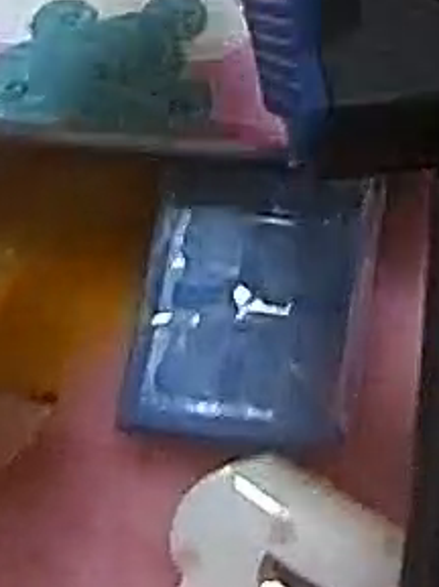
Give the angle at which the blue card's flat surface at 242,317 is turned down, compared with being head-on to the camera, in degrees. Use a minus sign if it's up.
-2
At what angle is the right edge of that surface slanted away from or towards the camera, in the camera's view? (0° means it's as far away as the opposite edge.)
6° towards
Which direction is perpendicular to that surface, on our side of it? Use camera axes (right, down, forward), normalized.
x=-0.12, y=-0.06, z=-0.99
